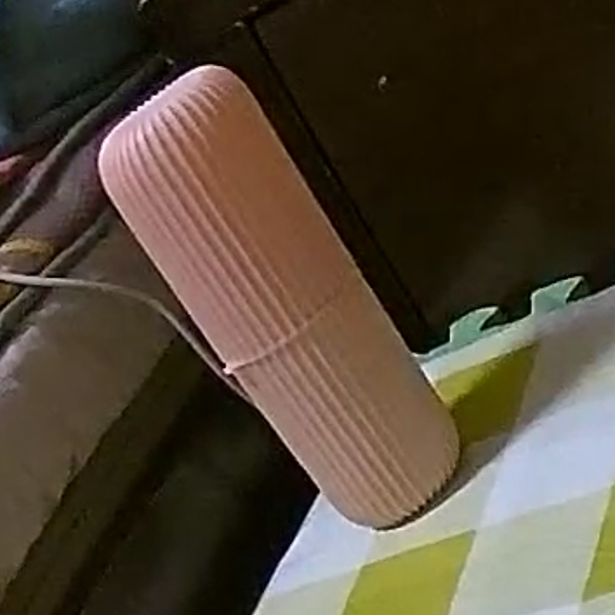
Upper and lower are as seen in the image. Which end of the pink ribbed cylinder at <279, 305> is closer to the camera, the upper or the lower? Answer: upper
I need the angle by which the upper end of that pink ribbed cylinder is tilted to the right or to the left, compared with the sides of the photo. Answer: 33° left
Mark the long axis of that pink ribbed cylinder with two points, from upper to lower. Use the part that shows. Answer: <150, 97> and <418, 512>
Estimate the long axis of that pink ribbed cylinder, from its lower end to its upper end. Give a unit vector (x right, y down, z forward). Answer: x=-0.54, y=-0.78, z=-0.32
